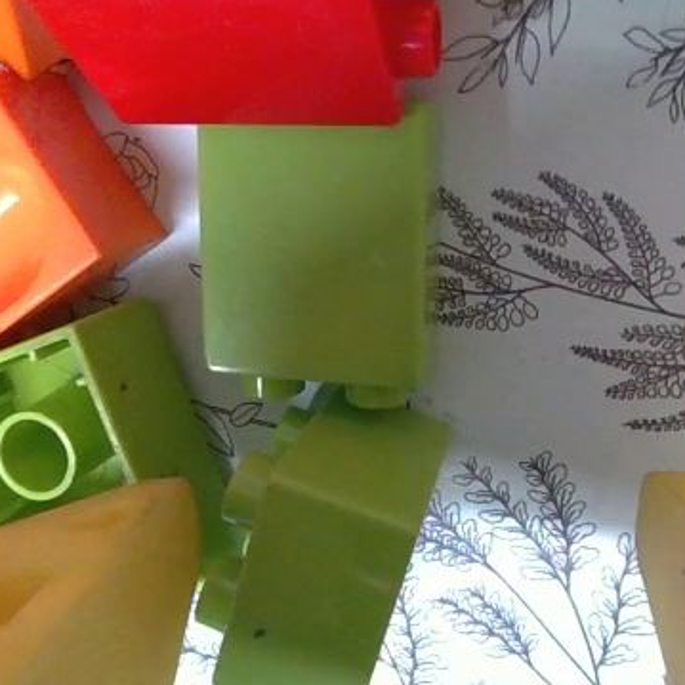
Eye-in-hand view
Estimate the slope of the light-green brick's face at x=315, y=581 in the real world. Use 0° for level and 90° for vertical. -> 3 degrees
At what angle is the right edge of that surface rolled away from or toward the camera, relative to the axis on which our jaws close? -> 7 degrees toward
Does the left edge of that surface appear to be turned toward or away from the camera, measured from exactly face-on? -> Away
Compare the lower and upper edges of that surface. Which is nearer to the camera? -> Upper
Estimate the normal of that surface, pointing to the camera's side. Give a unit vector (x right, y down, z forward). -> x=-0.21, y=0.26, z=-0.94
